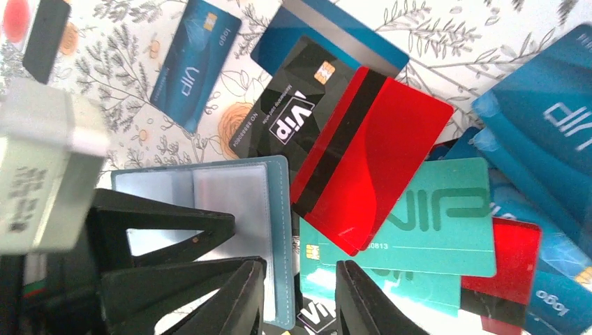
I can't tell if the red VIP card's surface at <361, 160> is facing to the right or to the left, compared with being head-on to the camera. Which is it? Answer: To the left
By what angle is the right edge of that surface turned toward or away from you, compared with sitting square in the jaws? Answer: Toward me by 26°
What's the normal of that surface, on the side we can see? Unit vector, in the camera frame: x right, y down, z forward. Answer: [-0.47, -0.02, -0.88]
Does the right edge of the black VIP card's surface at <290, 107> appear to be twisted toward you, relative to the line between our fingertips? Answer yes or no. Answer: Yes
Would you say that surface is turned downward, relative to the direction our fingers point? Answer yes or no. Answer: No
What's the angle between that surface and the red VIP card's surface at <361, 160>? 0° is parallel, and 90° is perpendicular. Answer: 3°
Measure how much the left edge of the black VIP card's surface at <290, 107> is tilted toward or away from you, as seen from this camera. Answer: Away from me by 27°
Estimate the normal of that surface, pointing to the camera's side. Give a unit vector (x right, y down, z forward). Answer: [-0.43, 0.00, -0.90]
